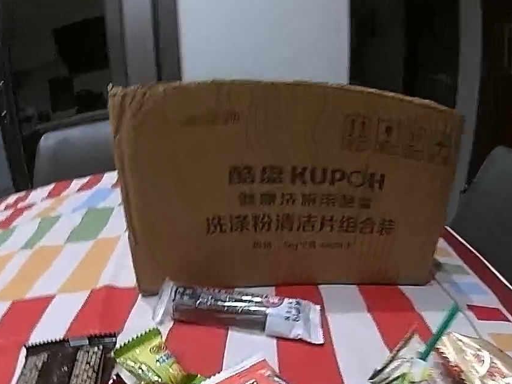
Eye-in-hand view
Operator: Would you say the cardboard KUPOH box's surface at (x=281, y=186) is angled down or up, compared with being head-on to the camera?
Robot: Down
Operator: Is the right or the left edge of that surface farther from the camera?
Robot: Right
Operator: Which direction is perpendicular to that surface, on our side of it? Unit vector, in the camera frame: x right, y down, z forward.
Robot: x=0.15, y=0.33, z=-0.93
